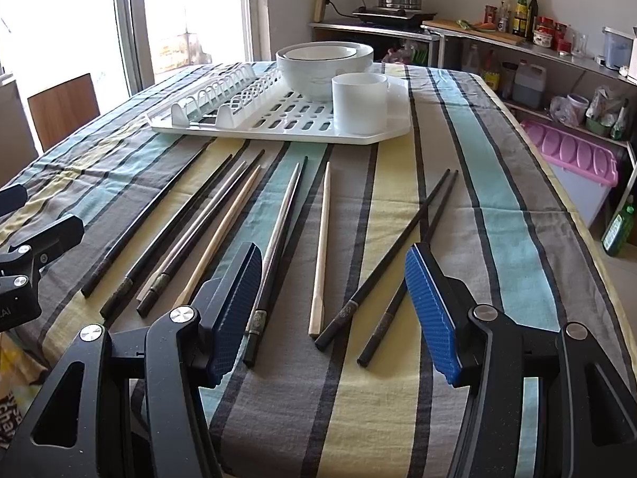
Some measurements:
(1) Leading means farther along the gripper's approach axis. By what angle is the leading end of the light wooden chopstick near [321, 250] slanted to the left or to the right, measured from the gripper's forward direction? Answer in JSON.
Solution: {"direction": "right", "degrees": 2}
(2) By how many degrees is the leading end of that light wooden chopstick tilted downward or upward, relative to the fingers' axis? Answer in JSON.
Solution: {"direction": "up", "degrees": 17}
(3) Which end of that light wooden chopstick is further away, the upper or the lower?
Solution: Upper.
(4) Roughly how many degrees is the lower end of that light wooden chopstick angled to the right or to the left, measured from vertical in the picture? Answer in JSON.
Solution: {"direction": "left", "degrees": 5}
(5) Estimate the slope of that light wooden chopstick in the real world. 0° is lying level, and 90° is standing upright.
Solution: 1°.
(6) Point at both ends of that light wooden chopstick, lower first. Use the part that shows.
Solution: [314, 338] and [329, 162]
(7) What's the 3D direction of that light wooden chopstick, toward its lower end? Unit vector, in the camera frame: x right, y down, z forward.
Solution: [-0.07, 0.70, -0.71]
